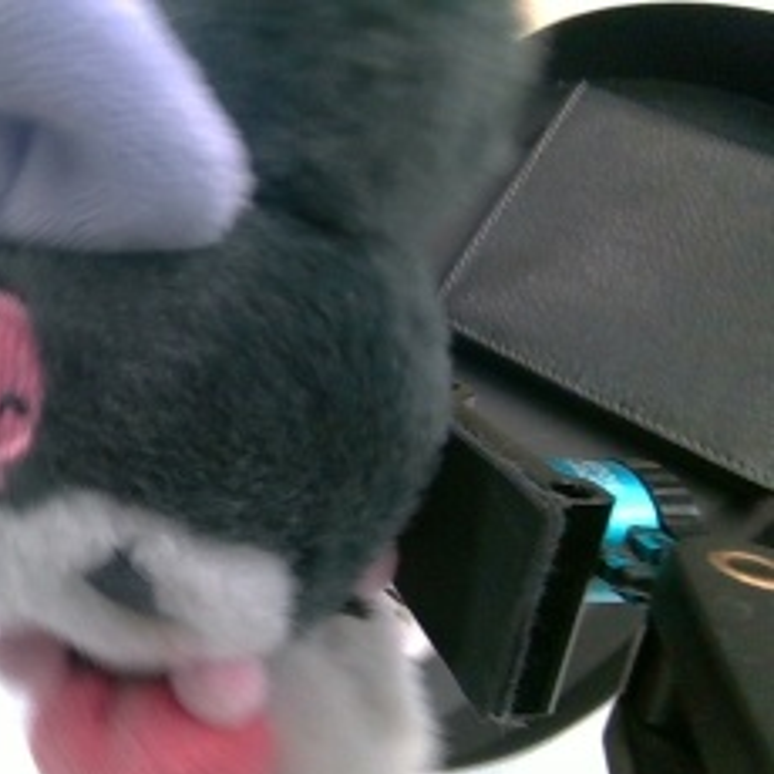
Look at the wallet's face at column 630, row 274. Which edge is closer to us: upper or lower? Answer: The lower edge.
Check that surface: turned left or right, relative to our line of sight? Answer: Right.
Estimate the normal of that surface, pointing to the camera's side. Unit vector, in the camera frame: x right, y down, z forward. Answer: x=0.25, y=-0.40, z=-0.88
